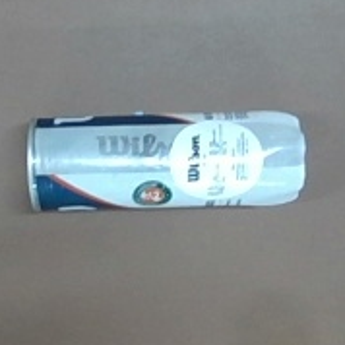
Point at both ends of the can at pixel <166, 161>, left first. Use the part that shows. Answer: <27, 169> and <305, 154>
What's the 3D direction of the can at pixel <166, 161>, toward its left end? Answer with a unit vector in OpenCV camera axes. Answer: [-1.00, 0.06, -0.06]
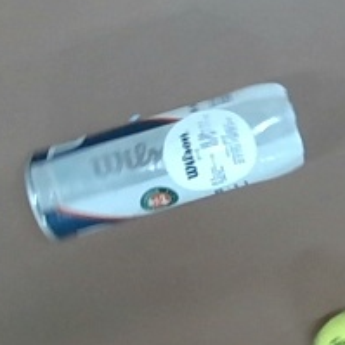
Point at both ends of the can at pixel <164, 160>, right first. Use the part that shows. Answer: <296, 118> and <29, 204>
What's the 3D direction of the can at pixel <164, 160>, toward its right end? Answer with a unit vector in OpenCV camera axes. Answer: [0.95, -0.30, -0.10]
